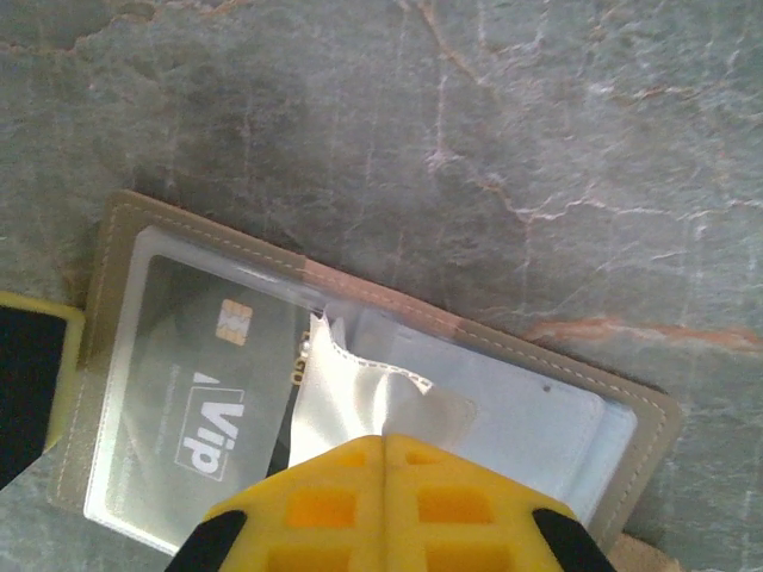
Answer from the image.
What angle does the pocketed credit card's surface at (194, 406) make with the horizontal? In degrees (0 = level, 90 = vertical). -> 3 deg.
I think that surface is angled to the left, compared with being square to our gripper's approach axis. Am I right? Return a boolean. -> True
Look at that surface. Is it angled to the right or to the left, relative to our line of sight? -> Left.
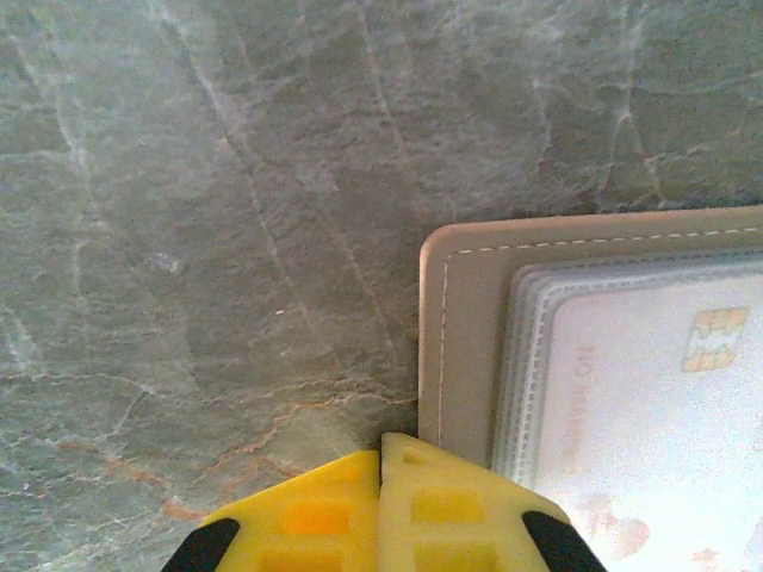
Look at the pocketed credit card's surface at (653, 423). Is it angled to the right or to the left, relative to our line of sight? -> Right.
